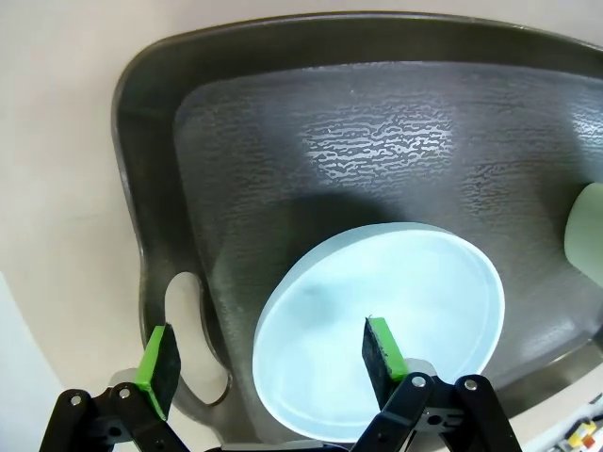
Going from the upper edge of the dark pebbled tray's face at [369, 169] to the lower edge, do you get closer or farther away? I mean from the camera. farther away
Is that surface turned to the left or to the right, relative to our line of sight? right
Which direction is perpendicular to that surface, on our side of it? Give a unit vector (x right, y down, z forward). (0.13, 0.32, -0.94)
